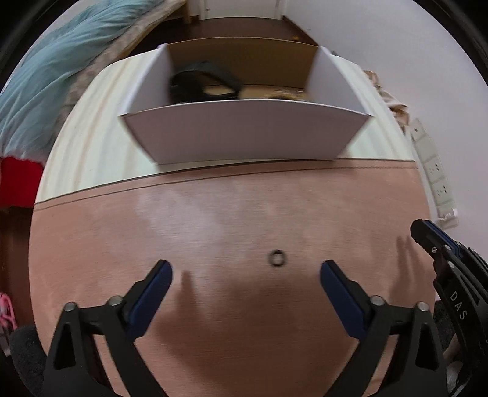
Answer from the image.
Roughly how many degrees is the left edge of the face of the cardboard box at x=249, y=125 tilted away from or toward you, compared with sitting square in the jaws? 4 deg toward.
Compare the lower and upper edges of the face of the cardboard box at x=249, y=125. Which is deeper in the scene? Lower.
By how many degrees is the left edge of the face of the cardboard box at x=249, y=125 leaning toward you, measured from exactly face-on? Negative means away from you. 7
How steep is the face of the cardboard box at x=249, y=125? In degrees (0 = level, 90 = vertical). 90 deg.
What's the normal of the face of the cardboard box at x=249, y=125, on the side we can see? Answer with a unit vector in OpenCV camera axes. x=0.07, y=0.94, z=-0.34
